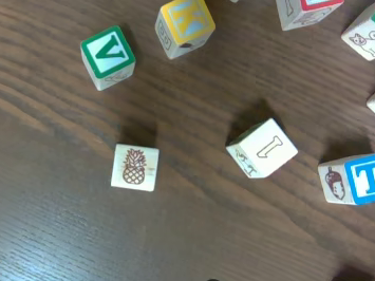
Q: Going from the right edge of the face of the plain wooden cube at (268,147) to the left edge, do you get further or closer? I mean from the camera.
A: closer
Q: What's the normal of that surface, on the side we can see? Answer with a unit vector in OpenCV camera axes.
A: x=0.20, y=-0.11, z=-0.97
